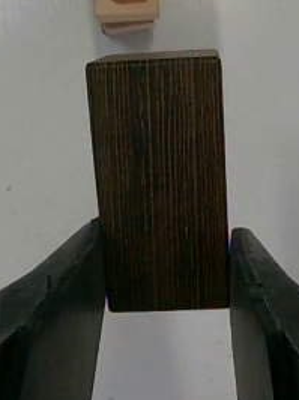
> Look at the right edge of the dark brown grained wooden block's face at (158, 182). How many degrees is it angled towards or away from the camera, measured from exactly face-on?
towards by 3°
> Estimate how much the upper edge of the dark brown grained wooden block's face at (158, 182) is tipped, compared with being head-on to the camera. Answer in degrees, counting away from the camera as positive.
-15
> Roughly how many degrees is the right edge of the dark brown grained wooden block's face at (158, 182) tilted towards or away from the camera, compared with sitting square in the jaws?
away by 1°
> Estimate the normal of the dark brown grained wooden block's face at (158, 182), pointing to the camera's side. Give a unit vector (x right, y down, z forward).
x=-0.06, y=0.29, z=-0.95
